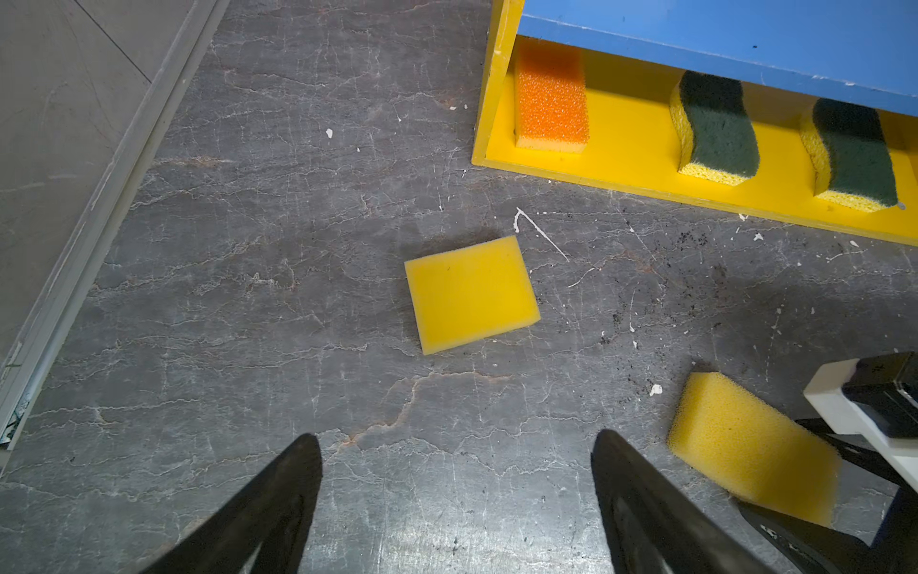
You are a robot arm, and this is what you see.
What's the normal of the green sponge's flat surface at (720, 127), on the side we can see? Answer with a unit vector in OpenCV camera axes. [0.10, -0.24, -0.97]
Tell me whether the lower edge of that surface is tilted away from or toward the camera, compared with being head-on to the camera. Toward
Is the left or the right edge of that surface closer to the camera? Left
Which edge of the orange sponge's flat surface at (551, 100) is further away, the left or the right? Right
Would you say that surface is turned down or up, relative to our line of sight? Up
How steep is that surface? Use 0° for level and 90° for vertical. 1°
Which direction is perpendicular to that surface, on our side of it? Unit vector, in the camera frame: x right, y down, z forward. [0.10, -0.24, -0.97]
